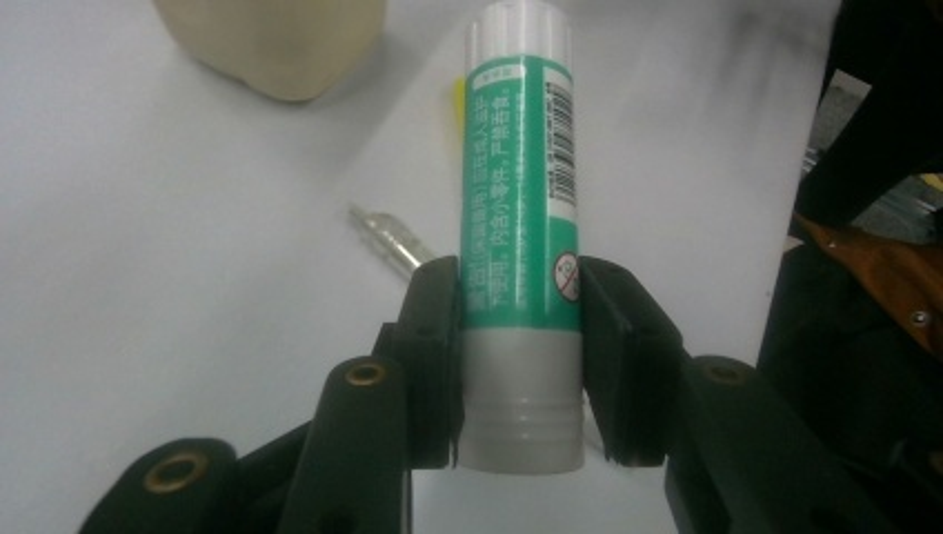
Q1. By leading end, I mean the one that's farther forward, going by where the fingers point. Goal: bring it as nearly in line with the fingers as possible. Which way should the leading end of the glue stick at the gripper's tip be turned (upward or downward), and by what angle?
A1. turn it down by 62°

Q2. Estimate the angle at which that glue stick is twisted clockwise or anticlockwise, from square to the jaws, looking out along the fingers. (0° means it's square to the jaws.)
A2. 0°

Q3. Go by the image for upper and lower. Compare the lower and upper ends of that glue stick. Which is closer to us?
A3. lower

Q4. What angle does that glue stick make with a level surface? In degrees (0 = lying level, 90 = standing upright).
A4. 15°

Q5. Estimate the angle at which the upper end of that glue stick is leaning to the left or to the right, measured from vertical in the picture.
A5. left by 1°

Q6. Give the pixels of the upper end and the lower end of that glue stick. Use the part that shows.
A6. 513,1 and 524,472

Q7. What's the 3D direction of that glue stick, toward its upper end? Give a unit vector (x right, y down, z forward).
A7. x=-0.01, y=-0.98, z=0.18

